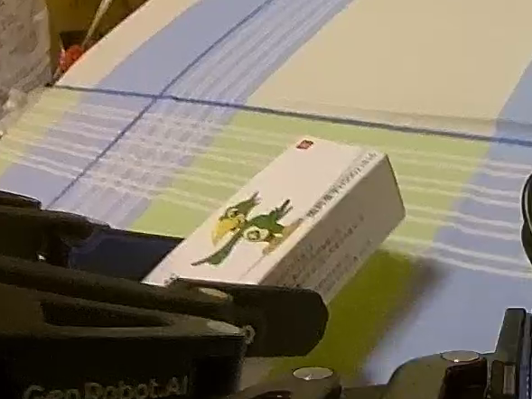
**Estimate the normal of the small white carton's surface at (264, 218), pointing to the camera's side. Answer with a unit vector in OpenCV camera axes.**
[-0.33, -0.76, -0.56]

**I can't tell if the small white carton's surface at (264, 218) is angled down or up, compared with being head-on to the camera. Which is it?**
up

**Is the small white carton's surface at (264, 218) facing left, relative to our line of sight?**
yes

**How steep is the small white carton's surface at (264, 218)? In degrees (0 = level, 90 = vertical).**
2 deg

